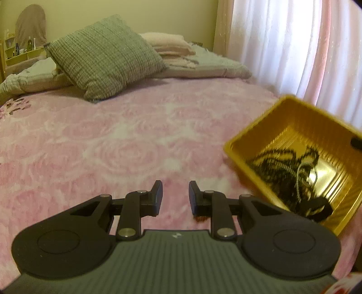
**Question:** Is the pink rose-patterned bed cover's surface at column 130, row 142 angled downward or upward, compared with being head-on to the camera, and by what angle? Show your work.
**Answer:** Normal (right, down, forward): (0.12, -0.81, -0.58)
Result: up by 55 degrees

